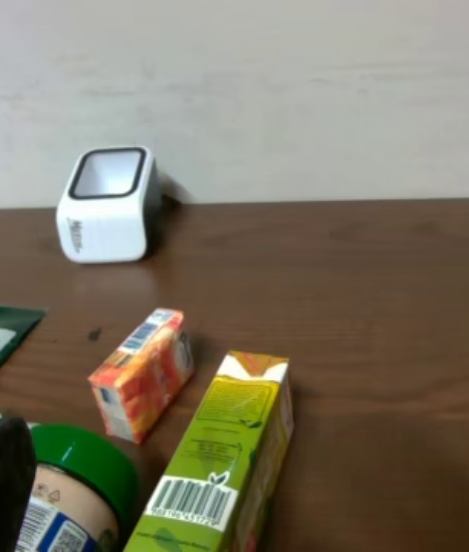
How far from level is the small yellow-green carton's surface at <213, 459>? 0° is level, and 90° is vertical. 0°
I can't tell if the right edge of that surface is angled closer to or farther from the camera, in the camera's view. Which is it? Closer
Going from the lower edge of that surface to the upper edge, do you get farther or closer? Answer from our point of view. Farther
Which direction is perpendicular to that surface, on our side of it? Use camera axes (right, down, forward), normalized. x=-0.11, y=-0.85, z=-0.51
